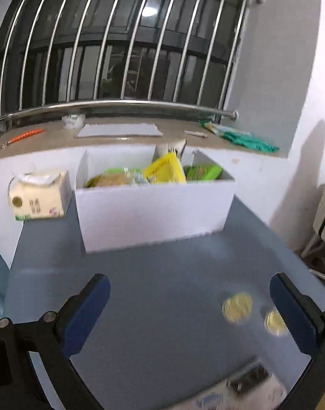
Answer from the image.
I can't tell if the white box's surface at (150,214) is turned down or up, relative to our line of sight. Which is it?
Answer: Down
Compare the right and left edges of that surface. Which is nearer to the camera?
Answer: Left
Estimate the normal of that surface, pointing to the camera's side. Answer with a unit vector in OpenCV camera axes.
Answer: x=0.32, y=0.54, z=-0.78
